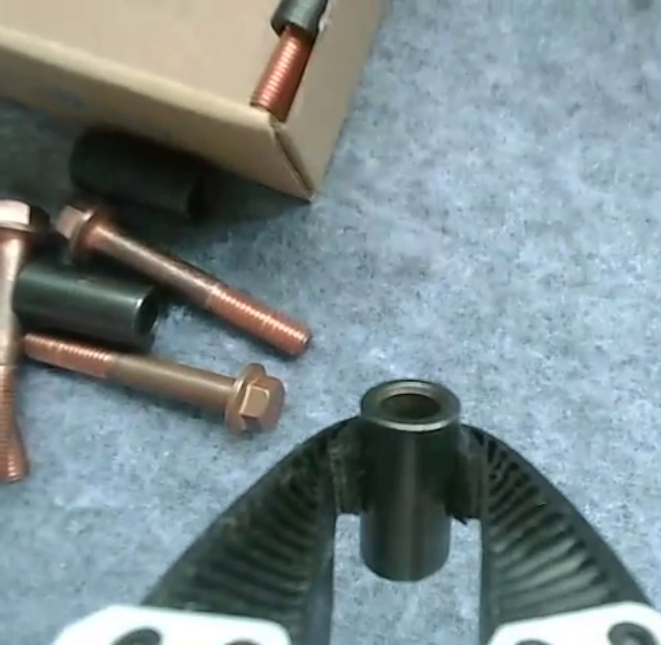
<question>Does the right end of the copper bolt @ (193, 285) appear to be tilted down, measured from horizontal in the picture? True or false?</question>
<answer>true</answer>
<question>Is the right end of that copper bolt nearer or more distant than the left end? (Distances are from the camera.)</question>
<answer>nearer</answer>
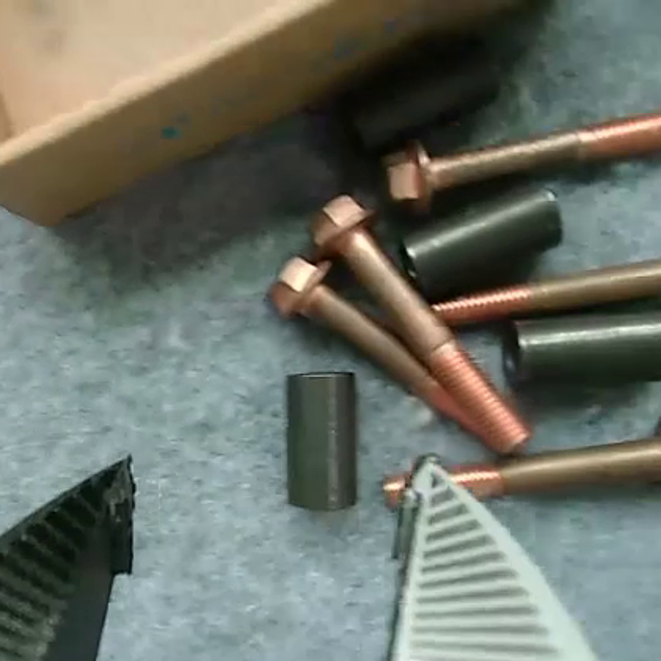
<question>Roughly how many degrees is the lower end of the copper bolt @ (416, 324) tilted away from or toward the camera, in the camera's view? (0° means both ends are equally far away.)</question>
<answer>toward by 1°</answer>
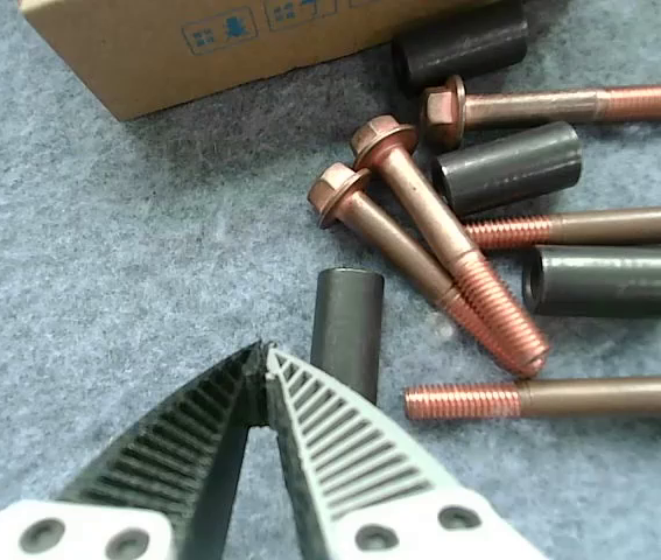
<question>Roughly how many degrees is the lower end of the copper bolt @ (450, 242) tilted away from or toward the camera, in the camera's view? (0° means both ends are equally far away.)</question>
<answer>toward by 13°</answer>
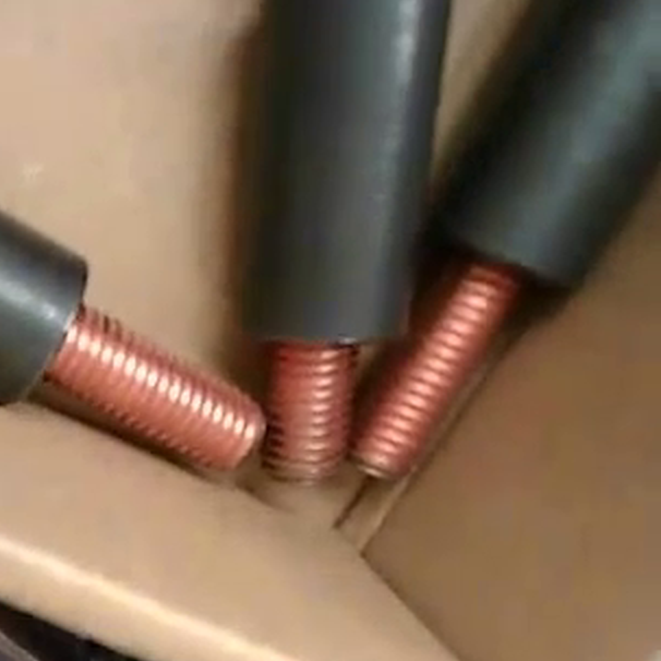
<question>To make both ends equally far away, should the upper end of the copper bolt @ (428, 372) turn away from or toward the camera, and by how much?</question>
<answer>turn it toward the camera by 2°</answer>
